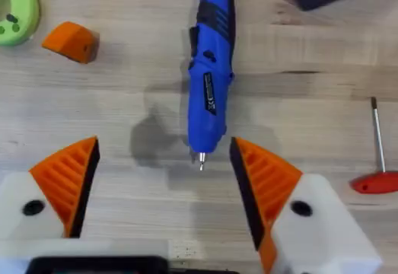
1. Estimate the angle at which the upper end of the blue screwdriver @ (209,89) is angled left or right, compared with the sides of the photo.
6 deg right
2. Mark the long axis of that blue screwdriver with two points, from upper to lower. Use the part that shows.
(218,0) and (201,170)
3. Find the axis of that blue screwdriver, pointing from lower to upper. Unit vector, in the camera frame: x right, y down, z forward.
[0.10, -0.99, -0.09]
